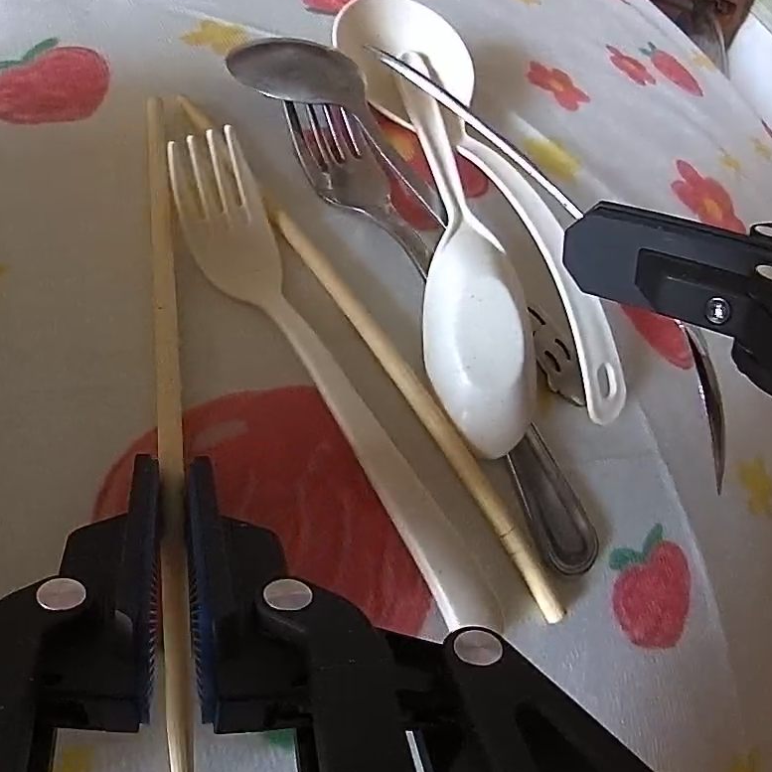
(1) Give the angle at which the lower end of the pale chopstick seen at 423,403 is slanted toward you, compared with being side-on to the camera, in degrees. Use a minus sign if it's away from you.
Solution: 8
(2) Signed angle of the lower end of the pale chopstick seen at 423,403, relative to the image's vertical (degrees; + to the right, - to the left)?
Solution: 35
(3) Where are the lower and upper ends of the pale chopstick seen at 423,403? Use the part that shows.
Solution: 562,619 and 265,196
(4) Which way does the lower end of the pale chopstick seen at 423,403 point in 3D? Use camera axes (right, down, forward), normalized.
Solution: (0.58, 0.80, -0.17)
